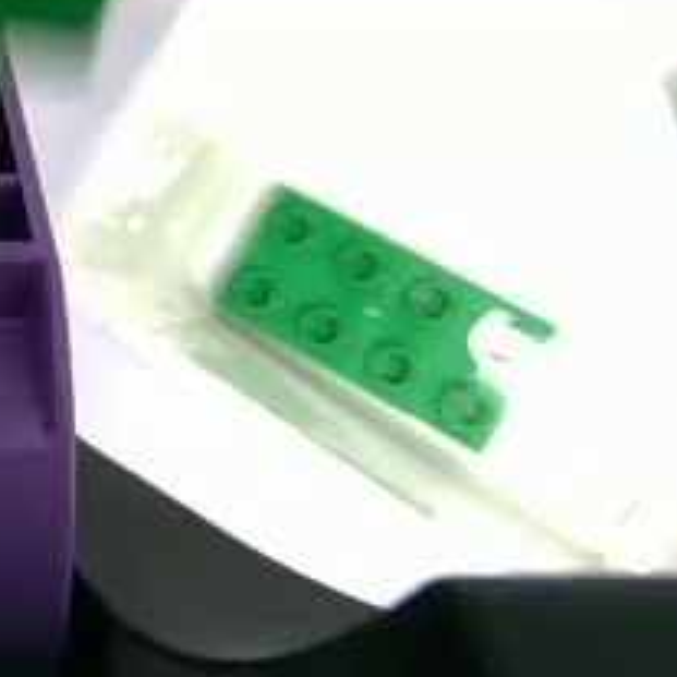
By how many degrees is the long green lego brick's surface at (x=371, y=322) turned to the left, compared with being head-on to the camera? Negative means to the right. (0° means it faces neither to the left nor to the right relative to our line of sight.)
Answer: -3
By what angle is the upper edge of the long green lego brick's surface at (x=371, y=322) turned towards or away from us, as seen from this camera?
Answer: 2° away
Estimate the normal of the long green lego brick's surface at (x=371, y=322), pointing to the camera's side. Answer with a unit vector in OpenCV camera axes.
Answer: [0.03, -0.02, -1.00]
